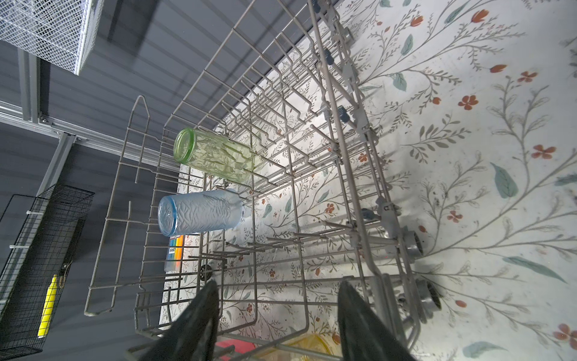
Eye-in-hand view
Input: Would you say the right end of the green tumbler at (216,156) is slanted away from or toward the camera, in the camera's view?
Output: away from the camera
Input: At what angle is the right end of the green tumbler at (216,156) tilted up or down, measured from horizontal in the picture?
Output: down by 21 degrees
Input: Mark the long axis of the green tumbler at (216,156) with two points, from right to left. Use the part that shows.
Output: (253,170) and (175,140)
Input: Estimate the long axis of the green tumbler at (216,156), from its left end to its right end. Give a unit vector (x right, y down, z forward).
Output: x=0.64, y=0.24, z=0.73
